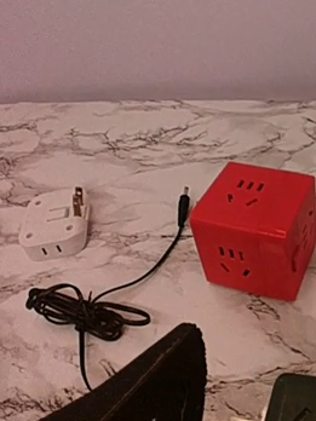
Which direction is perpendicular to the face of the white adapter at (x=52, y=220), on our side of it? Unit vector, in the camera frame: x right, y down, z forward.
(-0.23, -0.76, -0.61)
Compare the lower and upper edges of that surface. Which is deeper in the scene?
Upper.
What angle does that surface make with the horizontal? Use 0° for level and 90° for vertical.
0 deg.
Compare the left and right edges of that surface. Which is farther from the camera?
Left.
